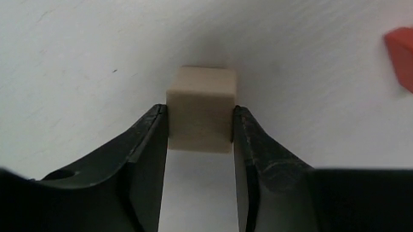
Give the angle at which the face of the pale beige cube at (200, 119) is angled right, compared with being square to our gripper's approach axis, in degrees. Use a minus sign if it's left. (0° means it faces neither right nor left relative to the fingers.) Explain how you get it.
Normal (right, down, forward): [-0.05, 0.47, -0.88]
Fingers: [0.02, -0.84, 0.54]
Result: -1
